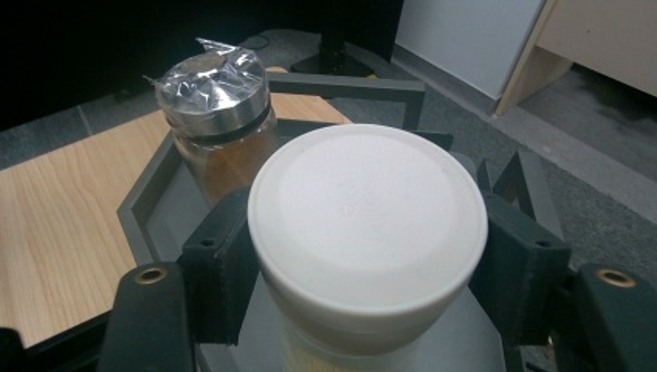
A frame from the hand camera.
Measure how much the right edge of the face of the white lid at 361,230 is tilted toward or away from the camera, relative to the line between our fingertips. 0°
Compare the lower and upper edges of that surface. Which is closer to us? the lower edge
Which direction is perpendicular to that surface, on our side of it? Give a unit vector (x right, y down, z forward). x=0.01, y=-0.63, z=-0.78
